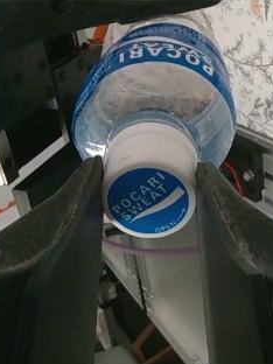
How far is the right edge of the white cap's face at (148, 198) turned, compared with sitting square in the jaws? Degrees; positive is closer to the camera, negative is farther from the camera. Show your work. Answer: Normal (right, down, forward): (0.00, 0.54, -0.84)
Line between the fingertips: (1.00, 0.01, -0.05)
Result: -3
